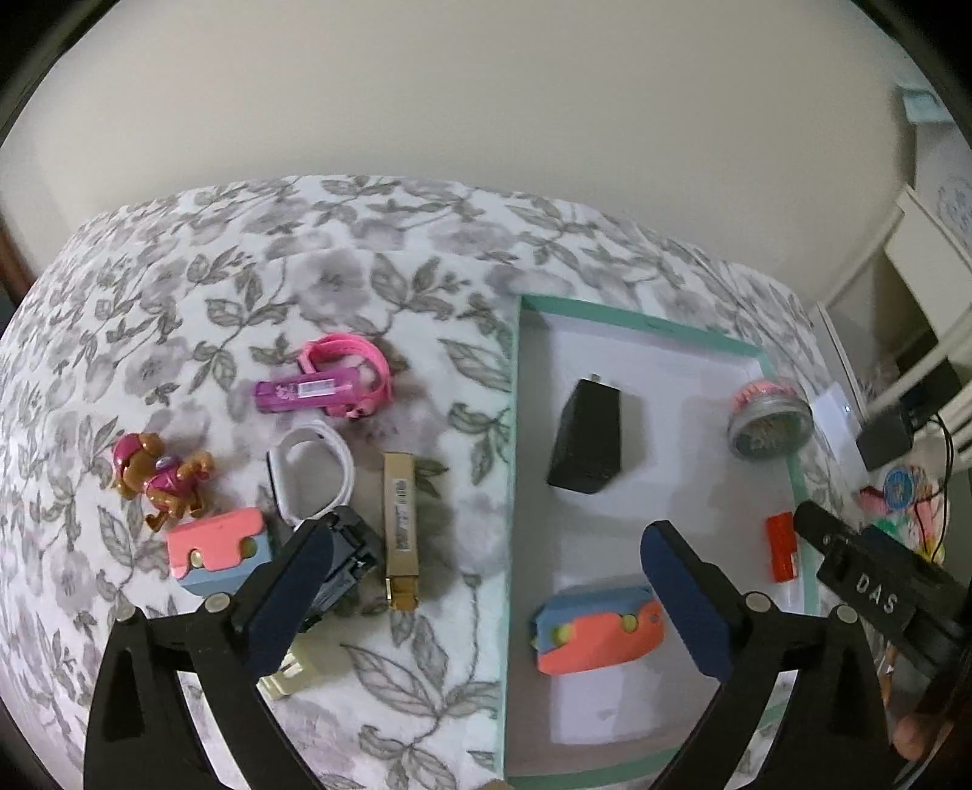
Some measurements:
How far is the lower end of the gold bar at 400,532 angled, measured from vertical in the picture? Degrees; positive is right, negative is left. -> 2
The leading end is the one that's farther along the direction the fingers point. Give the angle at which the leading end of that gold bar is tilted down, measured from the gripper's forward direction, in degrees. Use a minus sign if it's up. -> -49
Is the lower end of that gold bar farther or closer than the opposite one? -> Closer.
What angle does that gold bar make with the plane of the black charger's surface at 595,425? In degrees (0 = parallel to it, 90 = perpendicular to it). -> 5°.
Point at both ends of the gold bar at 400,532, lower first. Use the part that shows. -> 404,611 and 399,452
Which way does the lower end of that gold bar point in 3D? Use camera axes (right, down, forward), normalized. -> x=0.09, y=0.87, z=-0.49
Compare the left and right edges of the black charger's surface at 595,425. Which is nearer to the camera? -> Left.
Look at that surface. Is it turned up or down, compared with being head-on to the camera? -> Up.
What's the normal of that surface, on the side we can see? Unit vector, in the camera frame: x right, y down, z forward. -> x=0.10, y=-0.57, z=-0.82
